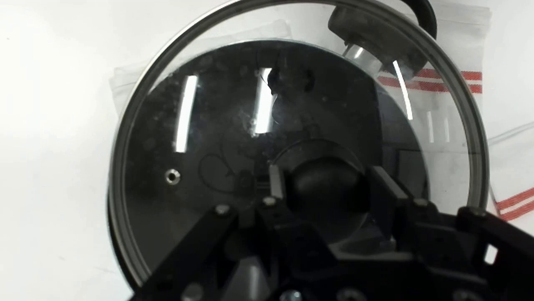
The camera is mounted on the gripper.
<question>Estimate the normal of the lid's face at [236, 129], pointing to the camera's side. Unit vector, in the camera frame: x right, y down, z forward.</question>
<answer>x=0.07, y=0.04, z=-1.00</answer>
